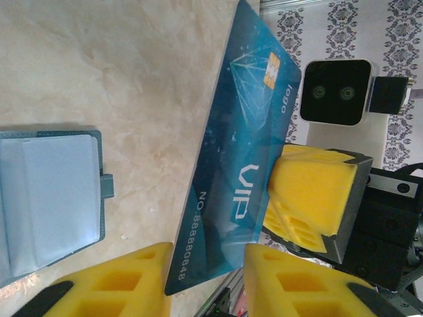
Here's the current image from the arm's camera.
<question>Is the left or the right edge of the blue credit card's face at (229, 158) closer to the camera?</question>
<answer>The left edge.</answer>
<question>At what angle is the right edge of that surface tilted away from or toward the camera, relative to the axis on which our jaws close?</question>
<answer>47° away from the camera.</answer>
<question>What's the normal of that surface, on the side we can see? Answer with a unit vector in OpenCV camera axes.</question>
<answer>[0.74, 0.22, -0.64]</answer>
